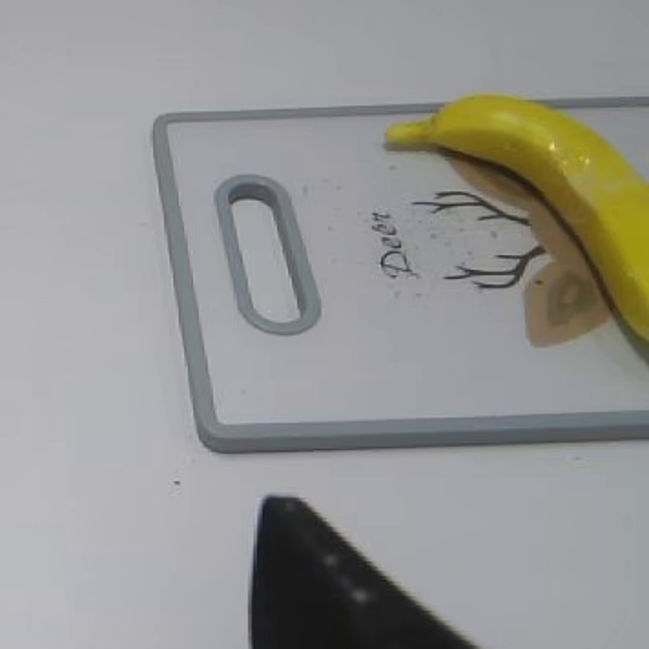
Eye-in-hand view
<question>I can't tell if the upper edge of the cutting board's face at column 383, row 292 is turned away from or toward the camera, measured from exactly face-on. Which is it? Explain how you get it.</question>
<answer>Normal (right, down, forward): (0.19, -0.63, -0.75)
Result: Away from the camera.</answer>
